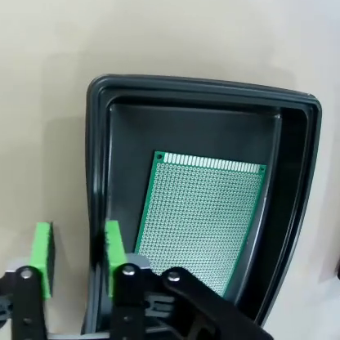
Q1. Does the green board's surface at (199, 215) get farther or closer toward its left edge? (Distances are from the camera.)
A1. closer

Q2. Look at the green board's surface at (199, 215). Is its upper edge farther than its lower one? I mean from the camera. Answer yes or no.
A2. no

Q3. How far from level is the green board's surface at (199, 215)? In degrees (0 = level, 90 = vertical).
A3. 1 degree

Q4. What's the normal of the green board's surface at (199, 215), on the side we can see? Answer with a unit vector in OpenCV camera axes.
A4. [0.32, 0.26, -0.91]

